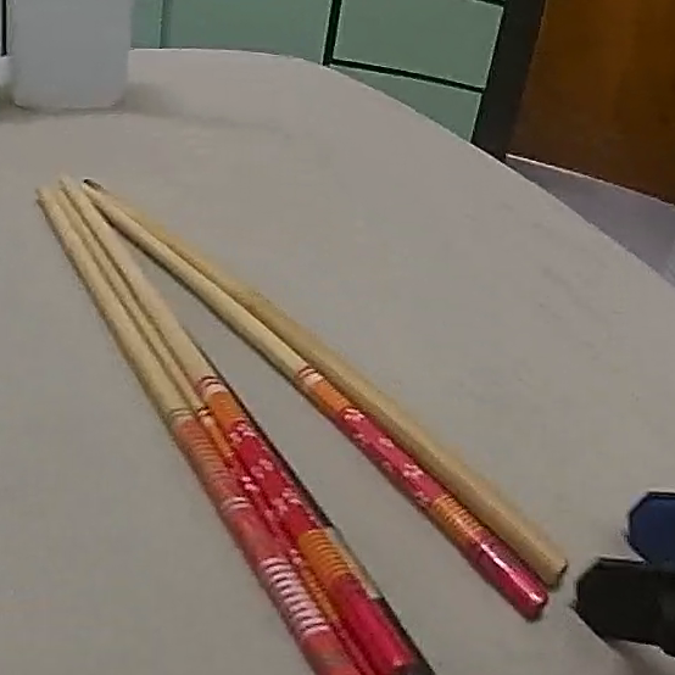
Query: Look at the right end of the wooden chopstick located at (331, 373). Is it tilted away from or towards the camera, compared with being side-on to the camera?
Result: Towards
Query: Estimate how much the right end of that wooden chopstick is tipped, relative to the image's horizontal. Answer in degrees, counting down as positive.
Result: 38
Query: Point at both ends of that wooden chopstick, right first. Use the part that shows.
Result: (566, 572) and (81, 192)
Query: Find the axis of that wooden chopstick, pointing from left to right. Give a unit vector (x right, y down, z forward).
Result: (0.67, 0.49, -0.56)
